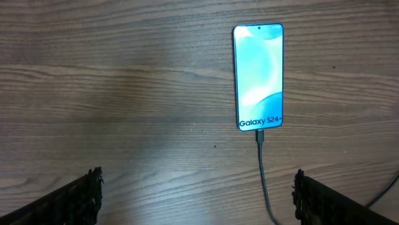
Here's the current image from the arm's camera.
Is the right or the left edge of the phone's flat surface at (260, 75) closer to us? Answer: left
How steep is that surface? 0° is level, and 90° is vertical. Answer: 1°
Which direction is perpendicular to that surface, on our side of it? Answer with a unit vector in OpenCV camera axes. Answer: x=0.13, y=0.24, z=-0.96
